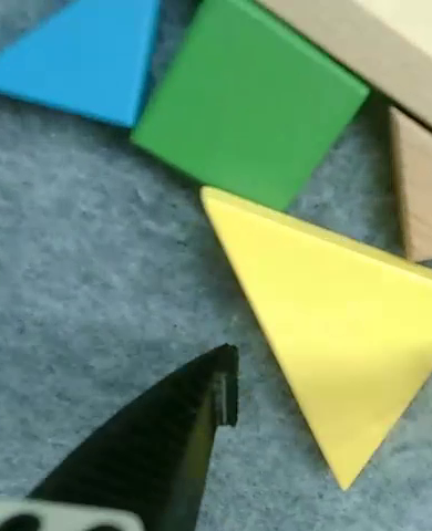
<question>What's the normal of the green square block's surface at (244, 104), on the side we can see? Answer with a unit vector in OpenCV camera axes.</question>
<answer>x=-0.10, y=0.38, z=-0.92</answer>
